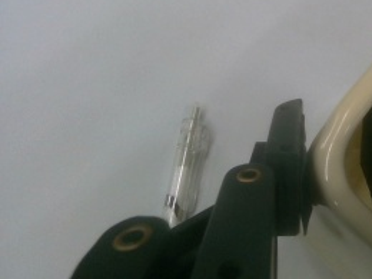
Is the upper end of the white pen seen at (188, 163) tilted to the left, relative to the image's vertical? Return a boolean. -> False
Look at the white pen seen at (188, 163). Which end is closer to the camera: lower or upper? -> Lower.
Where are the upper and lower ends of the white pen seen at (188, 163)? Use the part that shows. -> (199, 105) and (176, 227)
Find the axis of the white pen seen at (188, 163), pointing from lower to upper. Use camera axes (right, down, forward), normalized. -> (0.17, -0.93, 0.32)
